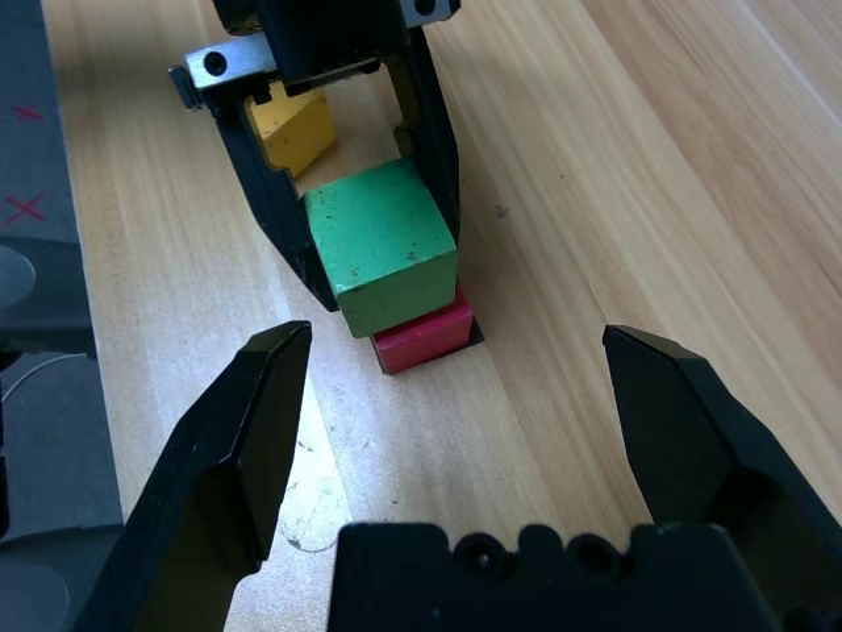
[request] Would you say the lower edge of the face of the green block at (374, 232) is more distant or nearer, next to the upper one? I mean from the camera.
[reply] Nearer
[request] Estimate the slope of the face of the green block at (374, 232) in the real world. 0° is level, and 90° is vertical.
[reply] 3°
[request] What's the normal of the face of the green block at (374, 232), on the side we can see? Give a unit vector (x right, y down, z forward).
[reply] x=-0.03, y=-0.40, z=-0.92
